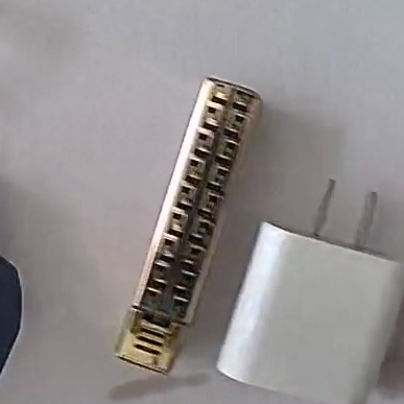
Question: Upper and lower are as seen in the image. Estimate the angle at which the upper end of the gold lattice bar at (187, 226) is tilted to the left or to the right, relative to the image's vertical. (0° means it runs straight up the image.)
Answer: 18° right.

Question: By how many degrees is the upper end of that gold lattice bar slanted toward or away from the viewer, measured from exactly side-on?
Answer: 7° toward.

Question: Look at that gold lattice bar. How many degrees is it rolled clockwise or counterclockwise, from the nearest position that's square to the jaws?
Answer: 19° CW.

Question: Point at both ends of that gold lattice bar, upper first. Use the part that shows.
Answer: (233, 83) and (141, 368)

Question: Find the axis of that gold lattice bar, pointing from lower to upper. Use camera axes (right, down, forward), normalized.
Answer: x=0.31, y=-0.95, z=-0.07

